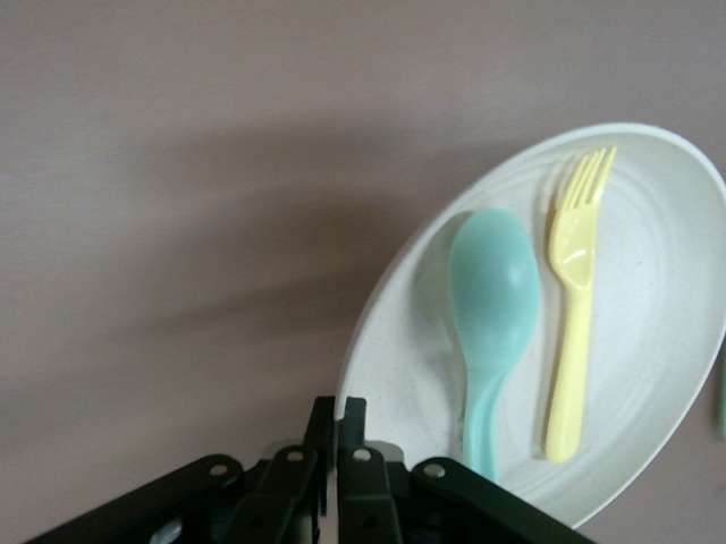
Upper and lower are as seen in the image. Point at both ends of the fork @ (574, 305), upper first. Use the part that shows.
(579, 149) and (567, 464)
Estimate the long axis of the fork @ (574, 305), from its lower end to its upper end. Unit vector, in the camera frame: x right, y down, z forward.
(-0.16, -0.90, -0.39)
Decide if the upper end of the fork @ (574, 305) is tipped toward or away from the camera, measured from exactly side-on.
toward
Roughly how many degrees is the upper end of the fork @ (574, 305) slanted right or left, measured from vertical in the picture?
2° right
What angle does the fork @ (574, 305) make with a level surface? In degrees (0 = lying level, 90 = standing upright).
7°
